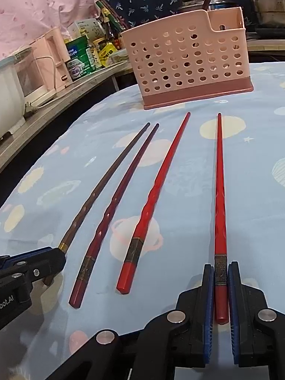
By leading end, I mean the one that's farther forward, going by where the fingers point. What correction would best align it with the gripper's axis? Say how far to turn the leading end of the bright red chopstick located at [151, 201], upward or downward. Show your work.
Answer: Ends: upper [189, 112]; lower [121, 293]
Axis, lower to upper (right, down, forward): x=0.30, y=-0.68, z=0.67
Fingers: x=0.33, y=-0.15, z=0.93
Result: turn it down by 34°
